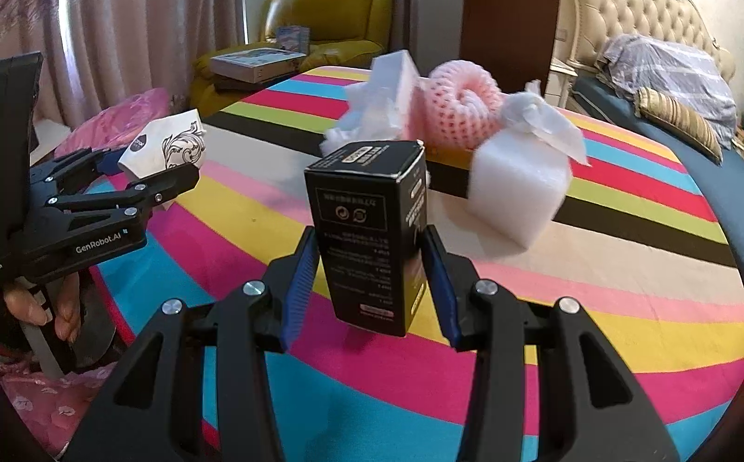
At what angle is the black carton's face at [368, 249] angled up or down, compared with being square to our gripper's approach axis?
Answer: 5° down
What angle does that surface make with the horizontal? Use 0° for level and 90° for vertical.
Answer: 79°
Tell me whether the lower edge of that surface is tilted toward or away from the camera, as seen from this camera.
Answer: away from the camera
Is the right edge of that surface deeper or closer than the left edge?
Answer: closer
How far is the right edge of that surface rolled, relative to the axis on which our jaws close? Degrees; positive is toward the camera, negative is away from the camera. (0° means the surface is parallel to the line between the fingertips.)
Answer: 23
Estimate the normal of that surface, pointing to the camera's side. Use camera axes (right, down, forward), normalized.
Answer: [-0.39, 0.51, -0.77]
